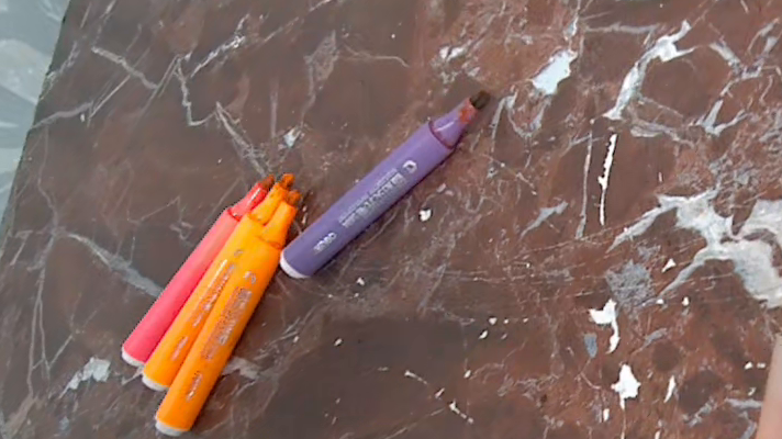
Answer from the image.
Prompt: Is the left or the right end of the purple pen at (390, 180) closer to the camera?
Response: right

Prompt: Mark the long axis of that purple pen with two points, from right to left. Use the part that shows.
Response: (488, 94) and (286, 272)

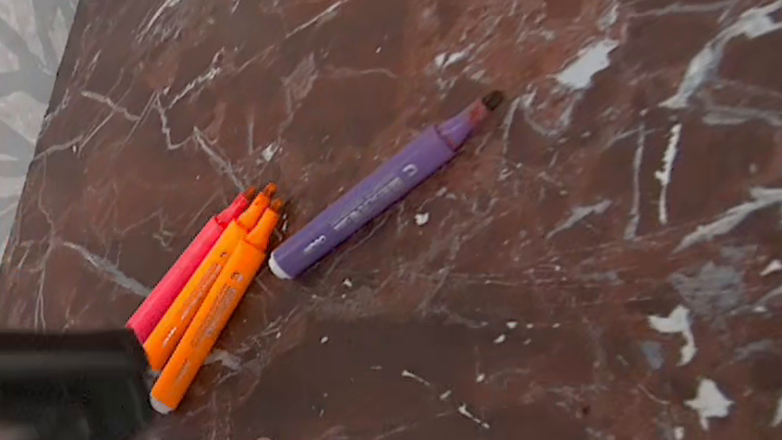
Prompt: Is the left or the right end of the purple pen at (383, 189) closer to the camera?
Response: right

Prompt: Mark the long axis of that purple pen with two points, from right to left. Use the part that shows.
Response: (503, 95) and (274, 275)

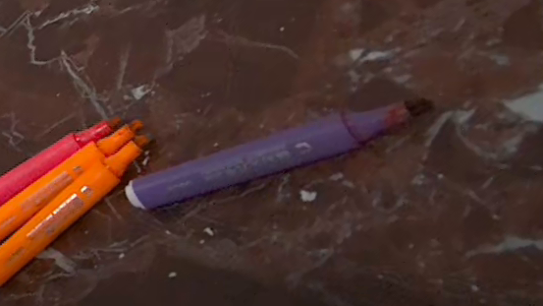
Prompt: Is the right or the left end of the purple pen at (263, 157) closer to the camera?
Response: right

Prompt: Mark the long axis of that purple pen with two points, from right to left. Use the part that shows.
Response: (430, 105) and (128, 199)

